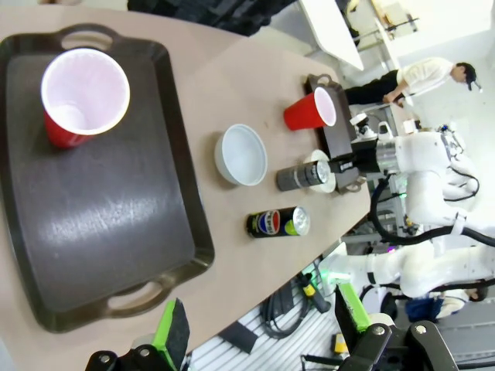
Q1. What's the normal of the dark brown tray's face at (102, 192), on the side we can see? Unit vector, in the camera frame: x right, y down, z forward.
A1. [0.73, -0.17, -0.67]

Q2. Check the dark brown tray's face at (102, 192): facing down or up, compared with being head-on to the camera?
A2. Up

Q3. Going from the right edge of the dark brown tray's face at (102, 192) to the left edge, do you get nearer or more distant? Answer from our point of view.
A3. Nearer

